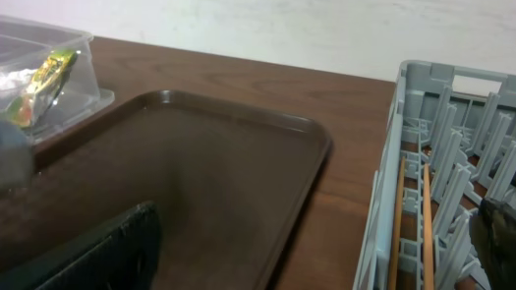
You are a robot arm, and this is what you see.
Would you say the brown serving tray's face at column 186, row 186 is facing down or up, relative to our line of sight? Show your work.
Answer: Normal (right, down, forward): [-0.03, -0.81, -0.59]
Result: up
